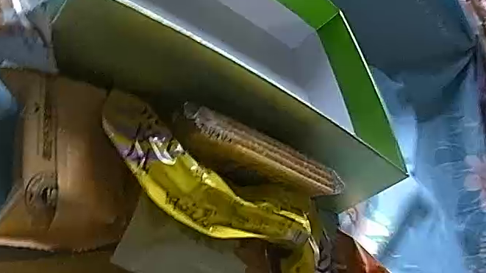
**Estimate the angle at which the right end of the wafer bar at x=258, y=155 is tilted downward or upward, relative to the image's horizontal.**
Downward by 23°.

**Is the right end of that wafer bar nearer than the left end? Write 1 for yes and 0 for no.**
0

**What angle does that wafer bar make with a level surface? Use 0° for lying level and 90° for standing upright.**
5°.

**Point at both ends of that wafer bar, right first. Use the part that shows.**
x=342, y=192 and x=172, y=120

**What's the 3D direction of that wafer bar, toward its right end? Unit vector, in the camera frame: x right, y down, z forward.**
(0.74, 0.32, 0.59)

